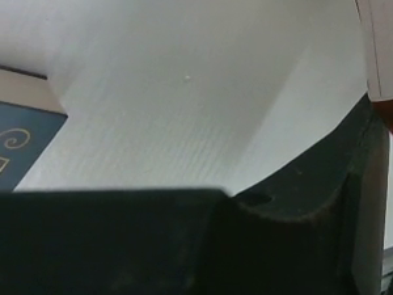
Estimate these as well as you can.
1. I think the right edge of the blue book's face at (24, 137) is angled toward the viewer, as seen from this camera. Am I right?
no
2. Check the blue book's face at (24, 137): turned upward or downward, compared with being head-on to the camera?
down
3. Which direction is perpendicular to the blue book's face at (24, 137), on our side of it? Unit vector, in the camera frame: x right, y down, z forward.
(0.40, 0.64, -0.65)
